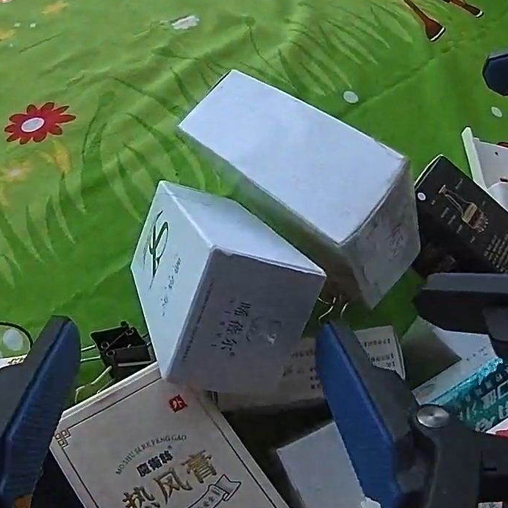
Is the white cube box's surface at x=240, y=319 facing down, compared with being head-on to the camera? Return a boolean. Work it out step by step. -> Normal (right, down, forward): (0.29, 0.34, -0.89)
Result: True
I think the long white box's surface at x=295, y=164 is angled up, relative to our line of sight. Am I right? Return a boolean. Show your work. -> Normal (right, down, forward): (-0.39, -0.36, -0.84)
Result: True
